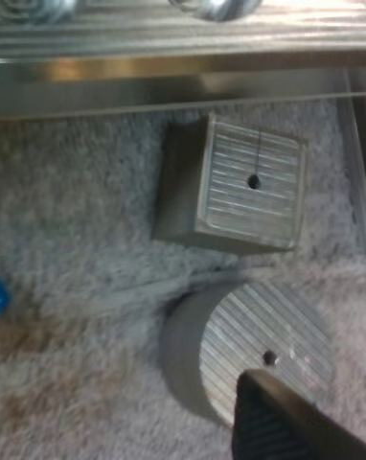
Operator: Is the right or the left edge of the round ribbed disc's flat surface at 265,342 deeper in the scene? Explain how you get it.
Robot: Normal (right, down, forward): [0.47, -0.14, -0.87]
Result: The right edge
